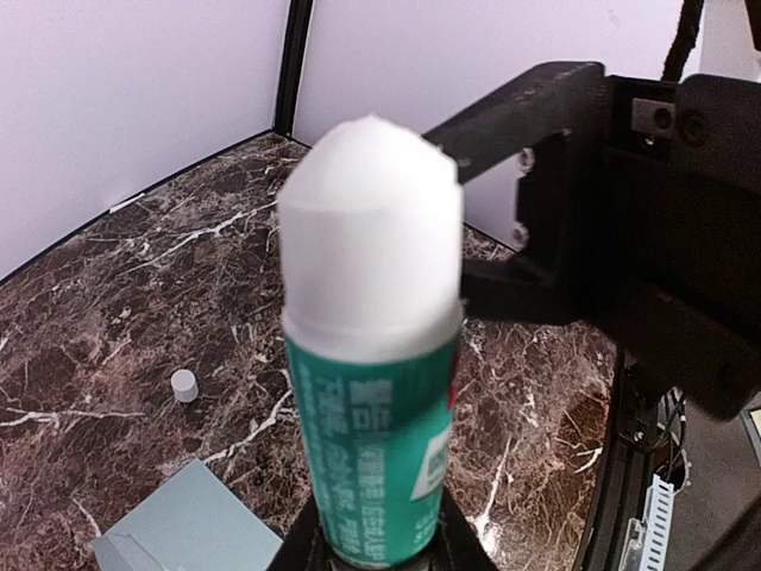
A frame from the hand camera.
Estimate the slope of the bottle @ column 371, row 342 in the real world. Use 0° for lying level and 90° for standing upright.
59°
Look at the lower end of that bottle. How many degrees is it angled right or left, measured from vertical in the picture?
4° right
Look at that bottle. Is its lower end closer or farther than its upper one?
farther
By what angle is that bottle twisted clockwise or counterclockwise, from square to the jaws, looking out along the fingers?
2° counterclockwise
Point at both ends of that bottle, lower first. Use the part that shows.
column 386, row 567 and column 357, row 116
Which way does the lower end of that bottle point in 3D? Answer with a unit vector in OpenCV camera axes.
(0.05, 0.95, 0.32)
